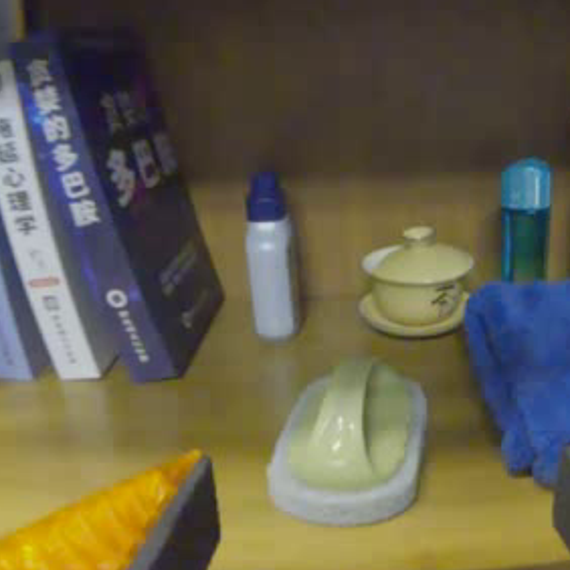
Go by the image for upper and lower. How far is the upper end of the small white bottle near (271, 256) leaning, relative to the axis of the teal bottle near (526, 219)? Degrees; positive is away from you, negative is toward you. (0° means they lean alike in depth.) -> 15
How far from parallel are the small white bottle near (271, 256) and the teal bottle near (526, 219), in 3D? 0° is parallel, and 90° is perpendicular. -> 16°.
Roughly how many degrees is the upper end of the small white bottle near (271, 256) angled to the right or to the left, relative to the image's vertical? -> 6° left.
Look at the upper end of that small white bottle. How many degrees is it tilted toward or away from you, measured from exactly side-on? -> 4° toward.
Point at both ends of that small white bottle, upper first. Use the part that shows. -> (263, 170) and (280, 340)
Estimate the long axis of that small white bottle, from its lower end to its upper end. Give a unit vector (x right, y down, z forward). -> x=-0.09, y=-0.99, z=-0.12
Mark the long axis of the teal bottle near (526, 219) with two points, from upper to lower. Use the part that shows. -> (525, 158) and (525, 280)
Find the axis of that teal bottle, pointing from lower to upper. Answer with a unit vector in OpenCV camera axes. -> x=-0.12, y=-0.92, z=-0.38
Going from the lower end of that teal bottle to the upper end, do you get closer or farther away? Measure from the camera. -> Closer.
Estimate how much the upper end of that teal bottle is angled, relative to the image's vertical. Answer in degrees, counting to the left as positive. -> 0
